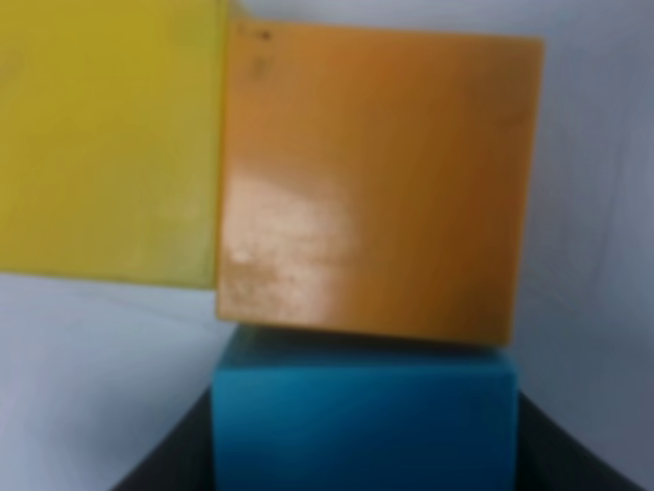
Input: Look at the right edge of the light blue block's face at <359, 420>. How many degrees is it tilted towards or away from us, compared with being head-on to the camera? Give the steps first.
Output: Normal (right, down, forward): x=0.02, y=0.11, z=-0.99
Result: 4 degrees away
